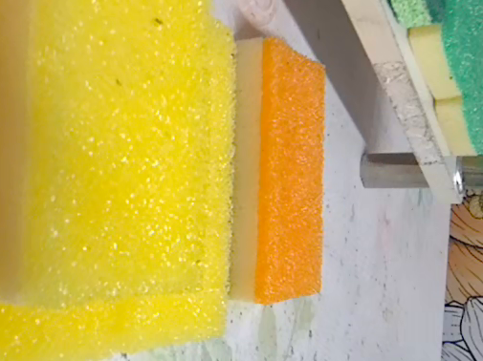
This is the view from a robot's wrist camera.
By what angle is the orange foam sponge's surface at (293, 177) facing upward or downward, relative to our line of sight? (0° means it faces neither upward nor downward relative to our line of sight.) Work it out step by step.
Normal (right, down, forward): [0.88, 0.00, -0.47]
Result: 0°
